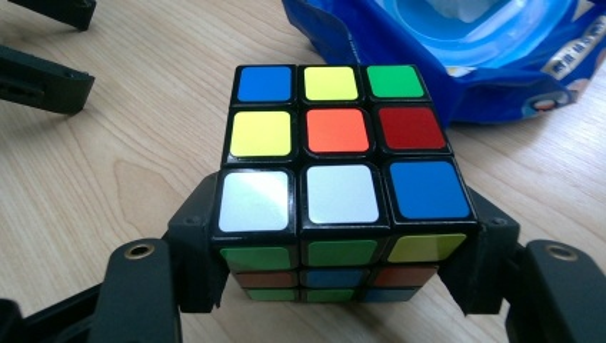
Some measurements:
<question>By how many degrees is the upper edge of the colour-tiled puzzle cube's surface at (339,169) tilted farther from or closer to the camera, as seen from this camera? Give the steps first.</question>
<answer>Normal (right, down, forward): (-0.02, -0.55, -0.84)
Result: Farther by 34 degrees</answer>
